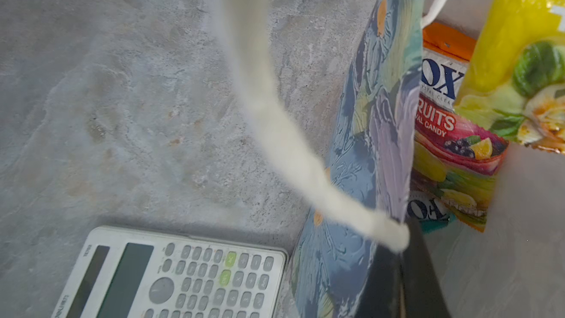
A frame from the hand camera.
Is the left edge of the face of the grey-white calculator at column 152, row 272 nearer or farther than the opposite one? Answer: farther
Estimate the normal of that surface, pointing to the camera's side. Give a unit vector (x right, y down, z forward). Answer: (-0.18, -0.03, -0.98)
